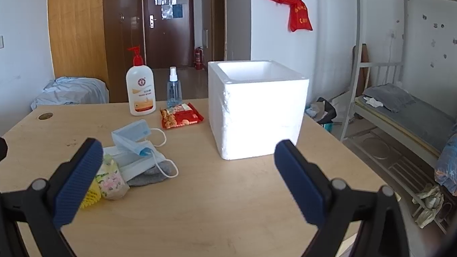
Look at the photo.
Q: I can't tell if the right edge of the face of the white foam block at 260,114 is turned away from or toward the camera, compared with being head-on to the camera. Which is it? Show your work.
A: Normal (right, down, forward): [0.24, 0.50, -0.83]
Result: Away from the camera.
